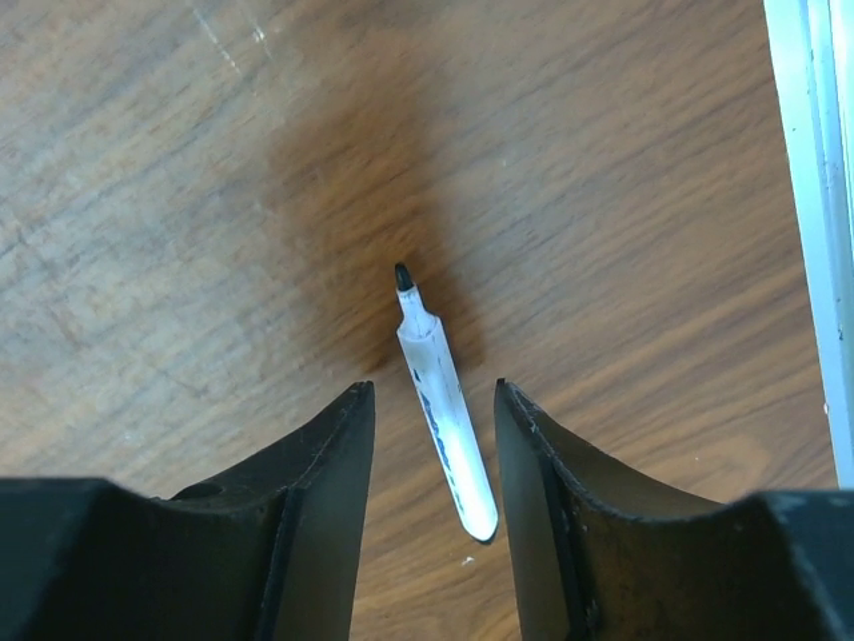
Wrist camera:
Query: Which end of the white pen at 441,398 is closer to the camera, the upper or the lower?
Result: The upper end
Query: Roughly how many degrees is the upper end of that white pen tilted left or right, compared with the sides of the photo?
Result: 18 deg left
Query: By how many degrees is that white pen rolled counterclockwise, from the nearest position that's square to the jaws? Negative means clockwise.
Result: 16
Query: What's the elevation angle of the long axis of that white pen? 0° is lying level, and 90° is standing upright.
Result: 3 deg
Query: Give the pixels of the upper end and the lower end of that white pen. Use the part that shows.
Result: 398,263 and 487,541
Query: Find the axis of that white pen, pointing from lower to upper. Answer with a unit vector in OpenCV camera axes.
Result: [-0.27, -0.86, -0.44]
